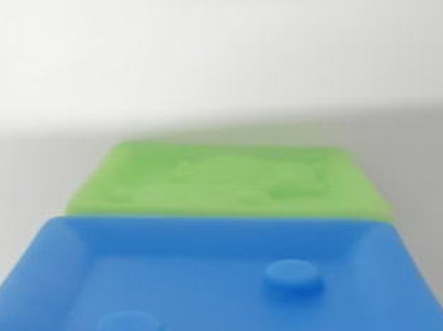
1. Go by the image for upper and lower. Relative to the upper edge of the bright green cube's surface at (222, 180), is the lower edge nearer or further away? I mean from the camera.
Nearer
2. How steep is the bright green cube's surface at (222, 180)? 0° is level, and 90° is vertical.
88°
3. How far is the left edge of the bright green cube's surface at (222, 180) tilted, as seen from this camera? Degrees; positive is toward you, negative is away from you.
3
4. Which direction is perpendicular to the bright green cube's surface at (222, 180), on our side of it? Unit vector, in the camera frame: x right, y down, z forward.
x=0.01, y=-0.97, z=-0.24
